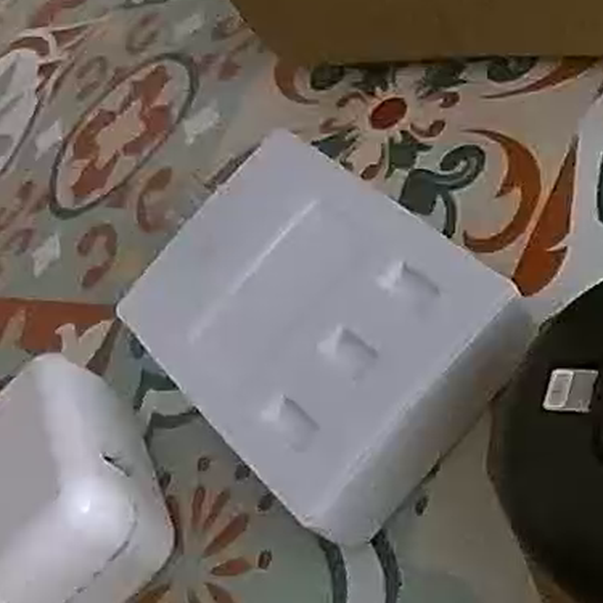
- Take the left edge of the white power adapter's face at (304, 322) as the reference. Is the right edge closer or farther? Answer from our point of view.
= Closer
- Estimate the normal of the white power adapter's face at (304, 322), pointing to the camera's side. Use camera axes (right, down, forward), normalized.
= [-0.52, -0.50, -0.69]
